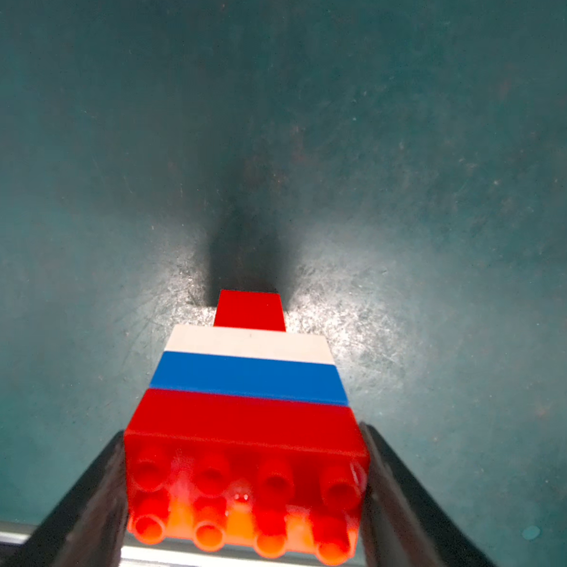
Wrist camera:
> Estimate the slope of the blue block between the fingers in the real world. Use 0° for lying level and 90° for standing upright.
1°
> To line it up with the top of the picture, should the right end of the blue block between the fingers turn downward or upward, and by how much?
turn it up by 5°
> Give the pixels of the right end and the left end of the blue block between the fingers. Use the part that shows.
(347, 386) and (152, 368)
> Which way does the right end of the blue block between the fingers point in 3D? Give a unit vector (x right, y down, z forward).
[0.99, 0.07, 0.08]
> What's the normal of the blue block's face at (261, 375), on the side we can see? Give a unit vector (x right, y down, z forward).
[0.10, -0.90, -0.41]
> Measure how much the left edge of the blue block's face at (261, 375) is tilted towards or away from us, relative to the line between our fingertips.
towards by 3°
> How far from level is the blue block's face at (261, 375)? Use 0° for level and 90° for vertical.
86°
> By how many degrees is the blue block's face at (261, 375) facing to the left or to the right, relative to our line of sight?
right by 7°
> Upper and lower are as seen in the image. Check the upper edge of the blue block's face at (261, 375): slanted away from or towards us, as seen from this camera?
away
